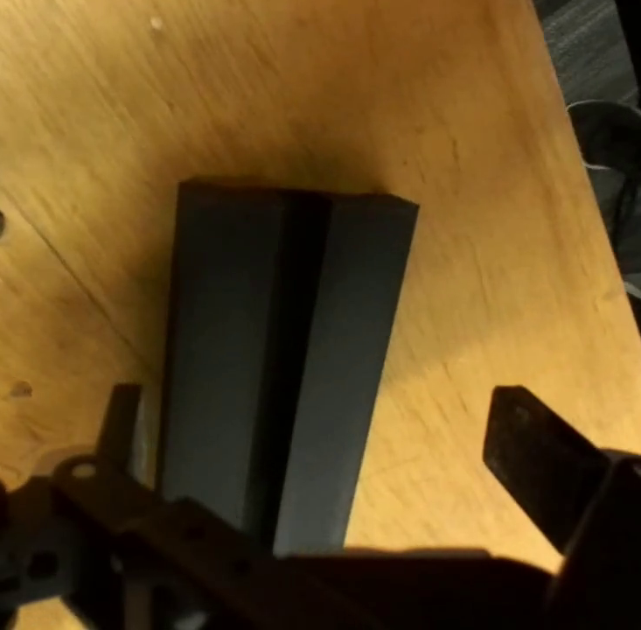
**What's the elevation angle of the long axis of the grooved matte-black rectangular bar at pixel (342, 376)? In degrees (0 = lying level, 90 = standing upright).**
2°.

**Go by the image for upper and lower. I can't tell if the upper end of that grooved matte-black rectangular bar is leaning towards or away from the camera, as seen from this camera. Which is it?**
Towards.

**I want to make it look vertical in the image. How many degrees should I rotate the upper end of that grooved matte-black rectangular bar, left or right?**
Turn it left by 12°.

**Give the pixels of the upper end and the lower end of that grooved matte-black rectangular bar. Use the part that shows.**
(382, 194) and (301, 561)

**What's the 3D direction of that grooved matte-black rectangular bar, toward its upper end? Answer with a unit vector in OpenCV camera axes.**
x=0.18, y=-0.94, z=-0.30

